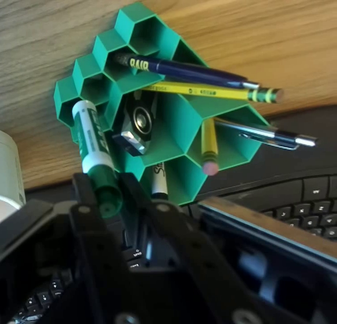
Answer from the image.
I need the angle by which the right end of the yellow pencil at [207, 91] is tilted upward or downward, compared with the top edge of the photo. 6° downward
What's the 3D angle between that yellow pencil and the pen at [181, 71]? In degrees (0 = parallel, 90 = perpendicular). 11°
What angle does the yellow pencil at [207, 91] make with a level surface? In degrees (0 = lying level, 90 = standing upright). 60°
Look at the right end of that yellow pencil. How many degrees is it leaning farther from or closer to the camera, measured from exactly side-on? 40° closer to the camera
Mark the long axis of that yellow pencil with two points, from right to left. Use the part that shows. [282, 98] and [143, 84]
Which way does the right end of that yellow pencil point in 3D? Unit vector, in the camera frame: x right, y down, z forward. [0.70, 0.27, -0.66]
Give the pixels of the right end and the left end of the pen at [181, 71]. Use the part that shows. [258, 88] and [113, 55]
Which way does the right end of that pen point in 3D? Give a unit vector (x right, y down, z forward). [0.75, 0.39, -0.53]
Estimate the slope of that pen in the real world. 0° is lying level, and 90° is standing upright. 59°
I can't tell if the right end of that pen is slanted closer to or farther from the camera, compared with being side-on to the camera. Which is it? closer to the camera
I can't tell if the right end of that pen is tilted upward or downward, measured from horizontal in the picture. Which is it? downward
